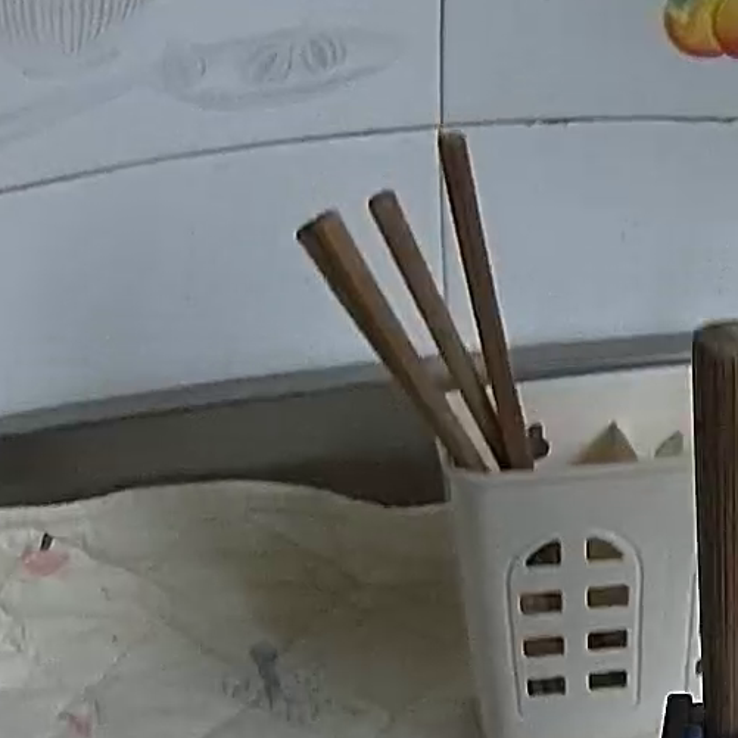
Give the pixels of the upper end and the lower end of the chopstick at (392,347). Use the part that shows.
(313,219) and (476,474)
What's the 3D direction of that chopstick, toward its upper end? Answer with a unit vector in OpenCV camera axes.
[-0.47, -0.67, -0.57]
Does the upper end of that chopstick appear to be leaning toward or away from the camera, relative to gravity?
toward the camera
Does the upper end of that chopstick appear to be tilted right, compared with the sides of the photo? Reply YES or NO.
NO
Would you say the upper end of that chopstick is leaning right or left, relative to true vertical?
left
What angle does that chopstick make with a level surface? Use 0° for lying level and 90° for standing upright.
63°
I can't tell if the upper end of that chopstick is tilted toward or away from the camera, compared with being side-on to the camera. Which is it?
toward the camera
